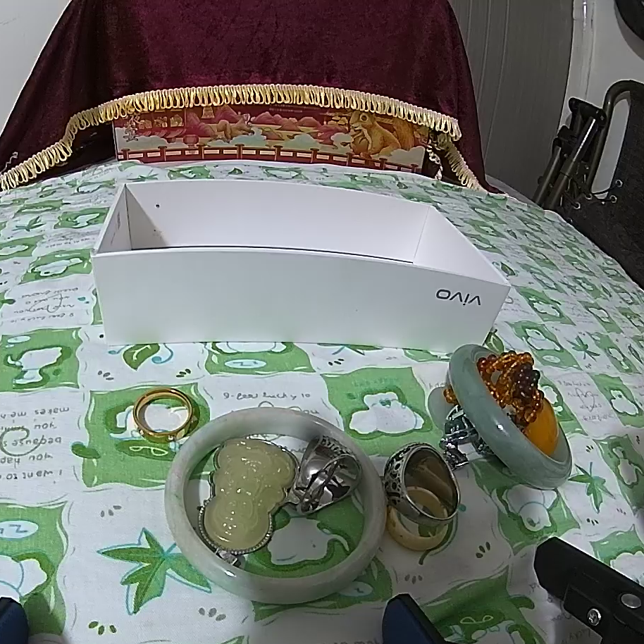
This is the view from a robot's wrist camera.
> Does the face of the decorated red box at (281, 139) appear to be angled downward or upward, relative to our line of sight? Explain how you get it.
Normal (right, down, forward): [0.19, 0.61, -0.77]
Result: Down
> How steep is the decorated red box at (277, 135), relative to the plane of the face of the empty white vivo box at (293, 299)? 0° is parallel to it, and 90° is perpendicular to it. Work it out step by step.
Ends: right (438, 157); left (115, 142)
Axis, left to right (right, down, forward): [0.97, 0.01, 0.25]
Other normal: [0.21, 0.57, -0.79]
Result: 1 degree
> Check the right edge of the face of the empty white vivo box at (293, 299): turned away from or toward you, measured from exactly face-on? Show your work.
Normal (right, down, forward): [0.21, 0.57, -0.79]
Result: Away
